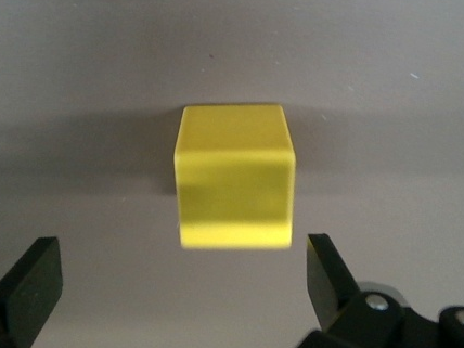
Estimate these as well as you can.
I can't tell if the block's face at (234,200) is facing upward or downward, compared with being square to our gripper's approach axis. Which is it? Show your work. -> Normal (right, down, forward): (-0.02, 0.50, -0.87)
Fingers: (-0.06, -0.30, 0.95)
Result: down
